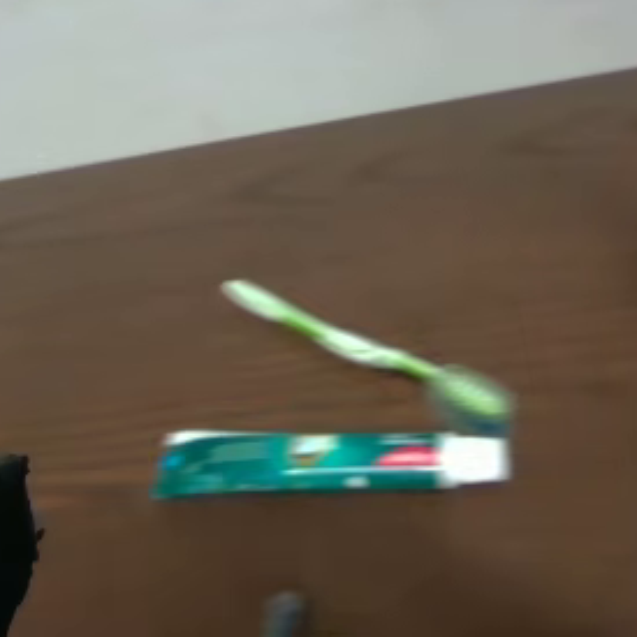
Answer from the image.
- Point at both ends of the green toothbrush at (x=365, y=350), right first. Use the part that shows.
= (x=512, y=416) and (x=222, y=285)
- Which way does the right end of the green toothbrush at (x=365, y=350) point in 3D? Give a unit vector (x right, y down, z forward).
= x=0.67, y=0.29, z=-0.69
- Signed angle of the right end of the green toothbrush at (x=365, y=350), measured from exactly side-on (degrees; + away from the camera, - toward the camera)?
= -41
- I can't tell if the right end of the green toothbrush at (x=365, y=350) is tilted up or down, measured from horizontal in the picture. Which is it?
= down
